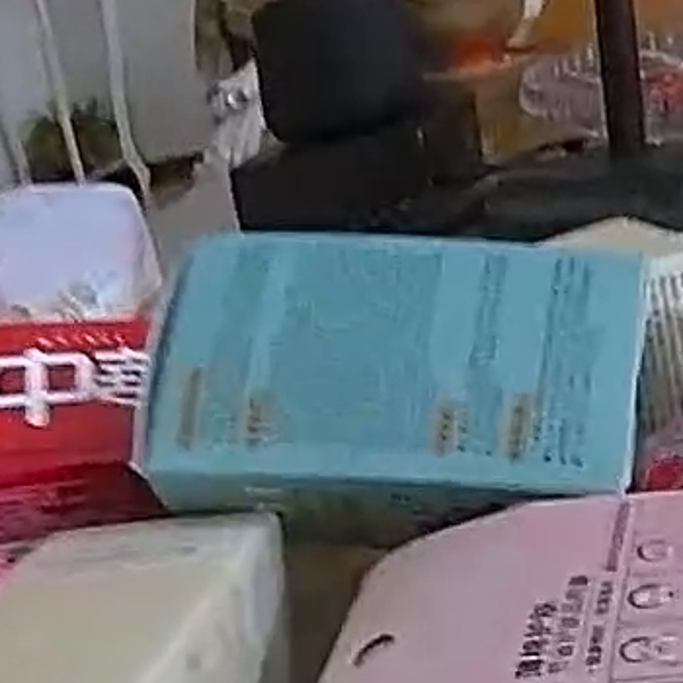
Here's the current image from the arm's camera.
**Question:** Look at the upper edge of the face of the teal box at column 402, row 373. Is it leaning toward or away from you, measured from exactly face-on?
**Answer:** away from me

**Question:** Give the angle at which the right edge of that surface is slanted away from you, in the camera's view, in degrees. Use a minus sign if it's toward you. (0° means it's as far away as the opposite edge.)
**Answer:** -6

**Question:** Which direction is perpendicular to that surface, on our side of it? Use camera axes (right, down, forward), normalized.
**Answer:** [-0.14, -0.41, -0.90]

